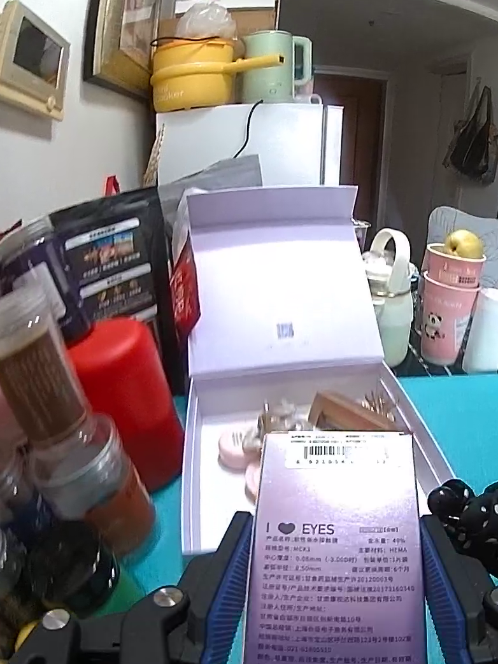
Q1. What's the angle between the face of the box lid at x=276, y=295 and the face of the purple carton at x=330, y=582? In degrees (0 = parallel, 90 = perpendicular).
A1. 21 deg

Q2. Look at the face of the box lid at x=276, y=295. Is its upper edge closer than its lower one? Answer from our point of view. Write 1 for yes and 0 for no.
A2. 0

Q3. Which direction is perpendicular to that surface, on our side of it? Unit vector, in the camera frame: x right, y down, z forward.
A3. (-0.03, -0.46, -0.89)

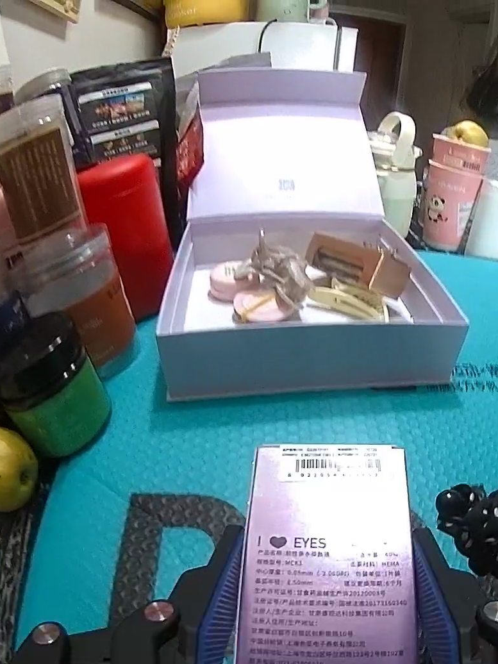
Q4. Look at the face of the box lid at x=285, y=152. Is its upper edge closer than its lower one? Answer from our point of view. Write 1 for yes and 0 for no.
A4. 0

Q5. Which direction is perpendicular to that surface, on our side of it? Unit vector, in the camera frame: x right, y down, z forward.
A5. (-0.02, -0.33, -0.95)

